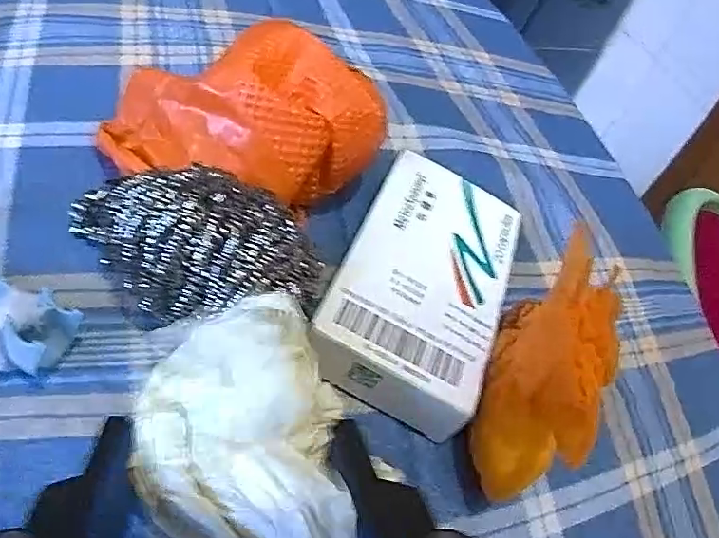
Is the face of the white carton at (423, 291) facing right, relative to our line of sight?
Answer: yes
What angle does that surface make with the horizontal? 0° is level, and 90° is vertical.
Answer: 0°
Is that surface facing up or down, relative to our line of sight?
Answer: up
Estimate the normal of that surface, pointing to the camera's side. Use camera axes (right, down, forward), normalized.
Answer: x=0.35, y=-0.59, z=-0.73
